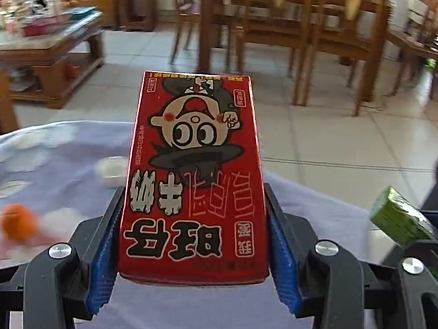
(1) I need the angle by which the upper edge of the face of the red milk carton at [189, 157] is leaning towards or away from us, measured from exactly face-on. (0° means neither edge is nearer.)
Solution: 27 degrees away
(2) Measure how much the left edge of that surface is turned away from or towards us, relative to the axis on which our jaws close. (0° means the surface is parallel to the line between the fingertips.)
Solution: 3 degrees towards
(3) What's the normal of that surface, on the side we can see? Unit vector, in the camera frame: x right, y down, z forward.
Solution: (0.14, -0.43, -0.89)
